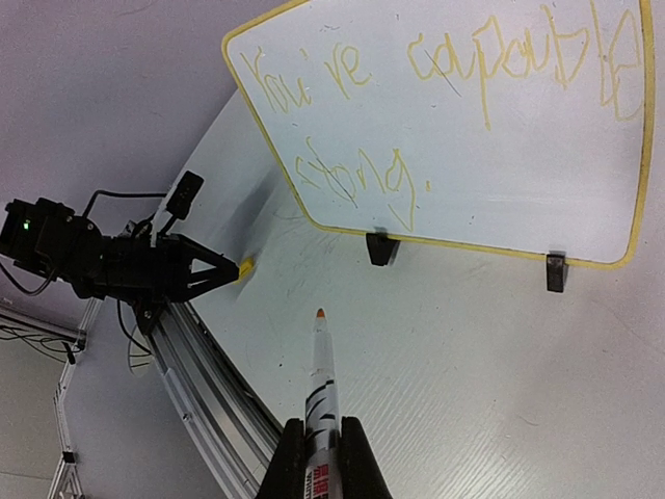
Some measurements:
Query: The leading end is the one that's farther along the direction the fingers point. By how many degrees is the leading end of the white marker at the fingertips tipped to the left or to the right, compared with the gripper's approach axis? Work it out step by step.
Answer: Ends: upper (323,309); lower (321,498)
Axis, lower to upper (right, down, forward): (-0.02, -0.47, 0.88)
Fingers: (-0.02, -0.44, 0.90)
Result: 0°
